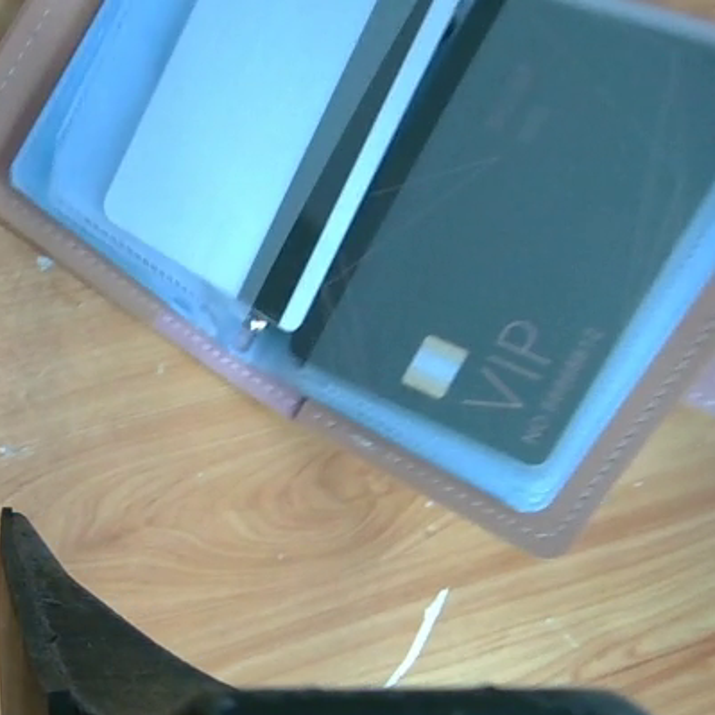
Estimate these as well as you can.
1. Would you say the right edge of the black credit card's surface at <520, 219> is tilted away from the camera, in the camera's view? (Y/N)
Y
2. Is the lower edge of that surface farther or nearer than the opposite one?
nearer
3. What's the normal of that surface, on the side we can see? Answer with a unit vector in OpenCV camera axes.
(0.21, -0.11, -0.97)
